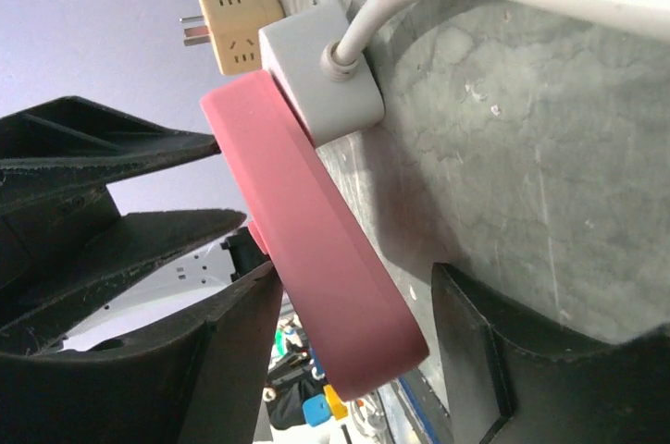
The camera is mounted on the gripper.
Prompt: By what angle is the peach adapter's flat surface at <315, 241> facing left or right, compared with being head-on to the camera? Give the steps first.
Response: Normal (right, down, forward): [-0.08, -0.39, -0.92]
Result: left by 8°

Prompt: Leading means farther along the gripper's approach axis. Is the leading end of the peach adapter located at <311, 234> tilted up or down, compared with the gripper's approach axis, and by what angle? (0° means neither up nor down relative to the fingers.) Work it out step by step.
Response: Ends: upper <235, 79>; lower <385, 384>
Axis, lower to upper (right, down, forward): [-0.43, -0.82, 0.38]
Fingers: [0.07, -0.77, 0.64]
Result: up by 17°

